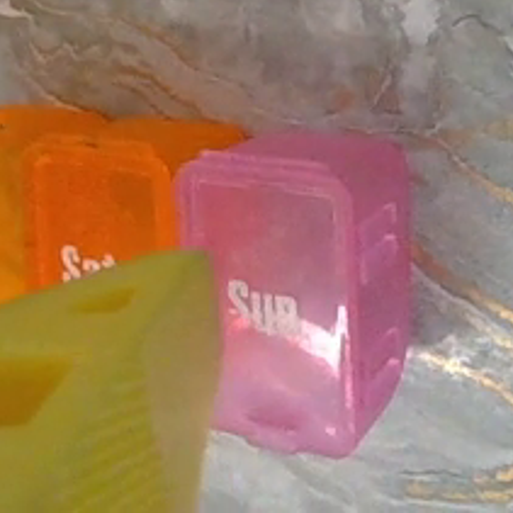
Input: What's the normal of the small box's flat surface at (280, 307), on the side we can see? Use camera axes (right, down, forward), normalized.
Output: (-0.50, 0.34, -0.80)
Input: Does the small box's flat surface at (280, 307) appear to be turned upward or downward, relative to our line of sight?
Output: Downward.
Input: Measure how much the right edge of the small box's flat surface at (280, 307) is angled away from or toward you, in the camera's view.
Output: 31° toward me.
